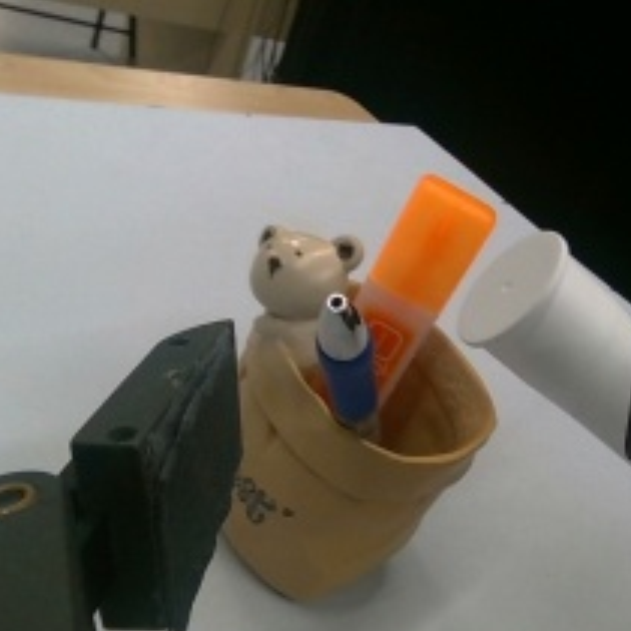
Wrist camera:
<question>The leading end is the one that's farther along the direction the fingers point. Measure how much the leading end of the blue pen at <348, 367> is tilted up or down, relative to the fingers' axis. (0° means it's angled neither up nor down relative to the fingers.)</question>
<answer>43° down</answer>
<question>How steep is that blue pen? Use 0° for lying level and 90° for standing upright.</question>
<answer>54°</answer>
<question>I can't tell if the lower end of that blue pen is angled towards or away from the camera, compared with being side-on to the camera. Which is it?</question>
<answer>Away</answer>
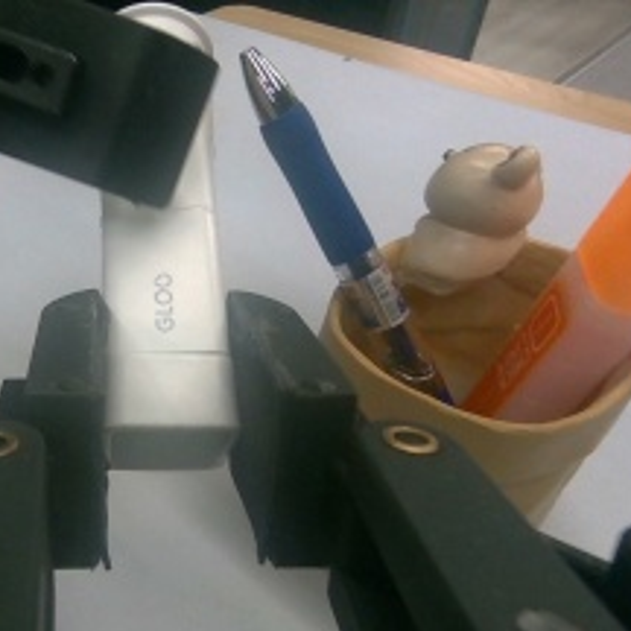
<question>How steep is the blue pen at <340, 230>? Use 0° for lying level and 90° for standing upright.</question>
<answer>53°</answer>
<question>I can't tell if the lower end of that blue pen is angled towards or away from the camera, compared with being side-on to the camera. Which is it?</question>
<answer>Away</answer>
